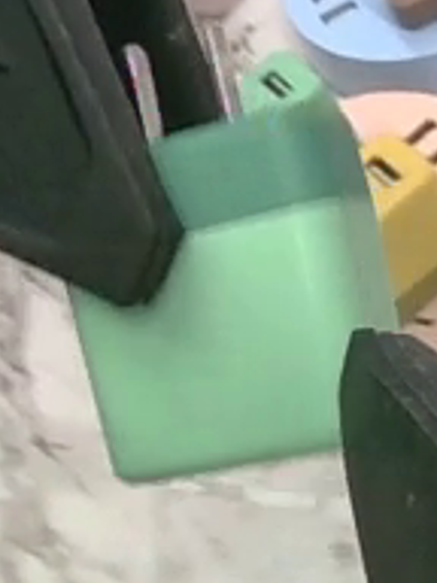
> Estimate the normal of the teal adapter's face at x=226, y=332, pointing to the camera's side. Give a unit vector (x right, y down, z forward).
x=-0.31, y=0.07, z=-0.95
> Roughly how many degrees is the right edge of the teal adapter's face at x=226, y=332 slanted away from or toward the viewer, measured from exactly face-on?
Toward by 18°.
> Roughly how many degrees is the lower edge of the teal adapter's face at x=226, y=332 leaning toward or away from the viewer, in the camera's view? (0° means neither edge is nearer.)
Away by 6°.
